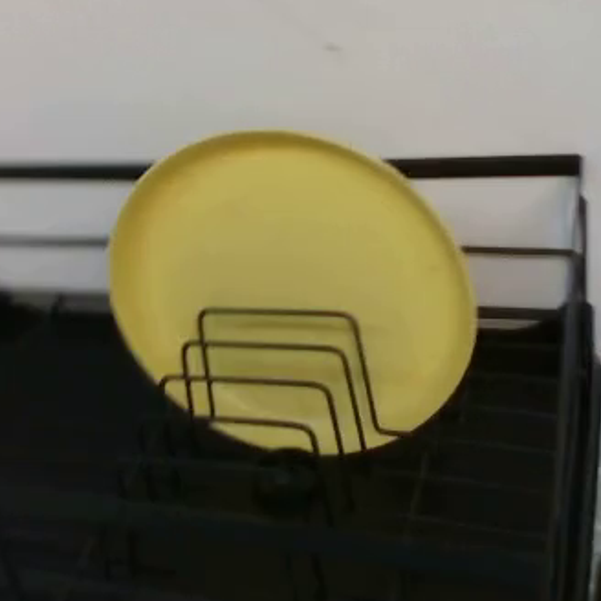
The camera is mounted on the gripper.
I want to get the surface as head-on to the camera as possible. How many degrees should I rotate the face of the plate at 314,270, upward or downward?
turn it up by 16°

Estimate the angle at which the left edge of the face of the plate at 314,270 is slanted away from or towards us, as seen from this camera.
away by 18°

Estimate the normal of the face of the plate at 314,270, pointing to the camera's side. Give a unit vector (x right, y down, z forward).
(-0.31, 0.29, -0.91)

